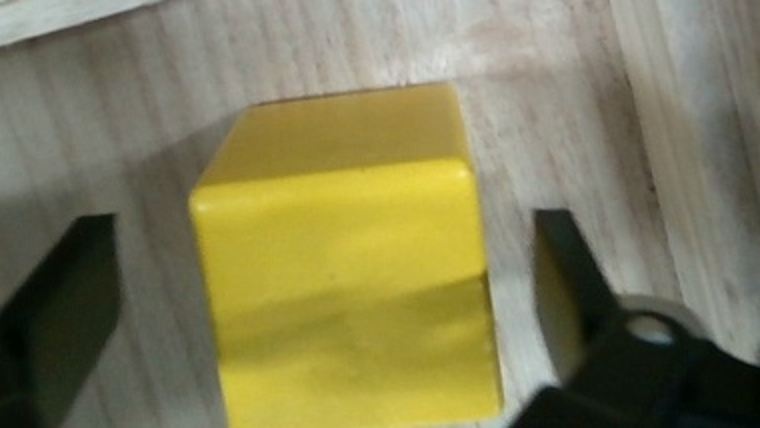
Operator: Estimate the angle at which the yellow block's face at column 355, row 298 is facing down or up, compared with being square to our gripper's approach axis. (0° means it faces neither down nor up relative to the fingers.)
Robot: 1° down
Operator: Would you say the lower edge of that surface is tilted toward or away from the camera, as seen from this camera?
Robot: away from the camera
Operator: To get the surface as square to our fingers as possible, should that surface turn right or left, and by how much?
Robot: turn it 5° right
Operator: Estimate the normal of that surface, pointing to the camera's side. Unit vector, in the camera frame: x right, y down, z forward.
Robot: [-0.07, 0.44, -0.90]
